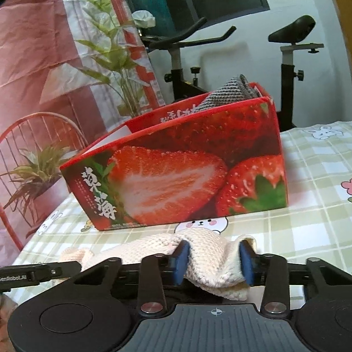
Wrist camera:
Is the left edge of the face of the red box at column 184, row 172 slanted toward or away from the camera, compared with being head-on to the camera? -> Away from the camera.
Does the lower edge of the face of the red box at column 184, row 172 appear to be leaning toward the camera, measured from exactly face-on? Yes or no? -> No.
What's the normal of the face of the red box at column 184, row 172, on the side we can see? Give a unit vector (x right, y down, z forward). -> (-0.28, 0.49, -0.82)
